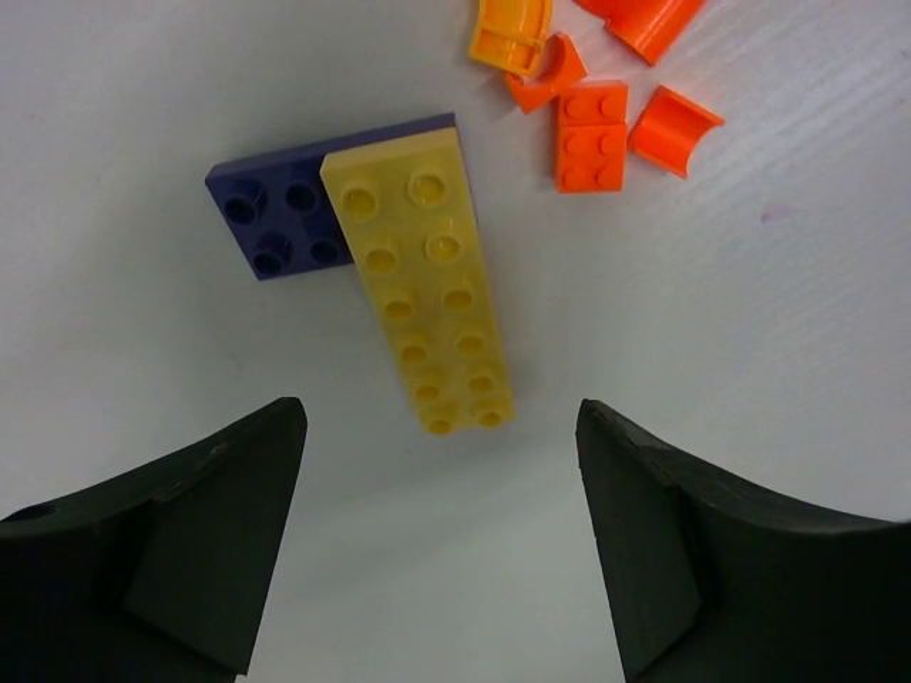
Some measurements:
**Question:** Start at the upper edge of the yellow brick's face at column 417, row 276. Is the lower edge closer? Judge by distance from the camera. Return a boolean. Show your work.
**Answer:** Normal (right, down, forward): x=0.01, y=0.63, z=-0.77
Result: False

